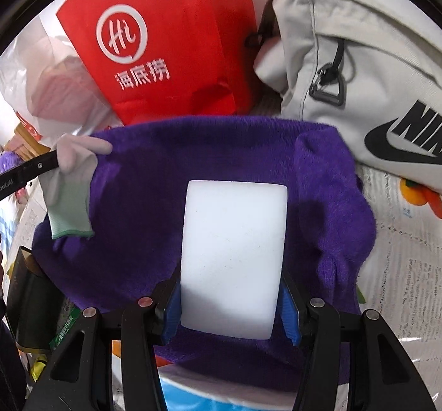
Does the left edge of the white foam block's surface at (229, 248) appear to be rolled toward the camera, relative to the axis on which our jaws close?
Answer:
No
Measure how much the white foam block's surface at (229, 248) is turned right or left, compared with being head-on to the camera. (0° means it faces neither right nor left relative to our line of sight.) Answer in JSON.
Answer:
{"direction": "left", "degrees": 9}
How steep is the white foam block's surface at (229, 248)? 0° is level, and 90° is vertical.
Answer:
18°
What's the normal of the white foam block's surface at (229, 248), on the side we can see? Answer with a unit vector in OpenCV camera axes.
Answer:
x=-0.20, y=-0.19, z=-0.96
